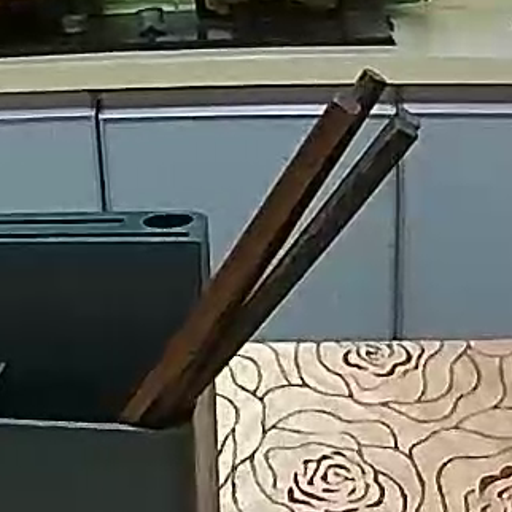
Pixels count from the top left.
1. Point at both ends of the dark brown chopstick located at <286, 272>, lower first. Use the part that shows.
<156, 425> and <413, 117>
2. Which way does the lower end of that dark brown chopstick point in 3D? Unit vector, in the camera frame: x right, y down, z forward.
x=-0.52, y=0.65, z=0.56
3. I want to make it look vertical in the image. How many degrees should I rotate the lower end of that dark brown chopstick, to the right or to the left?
turn it 40° right
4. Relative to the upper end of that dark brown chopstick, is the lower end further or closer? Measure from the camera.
further
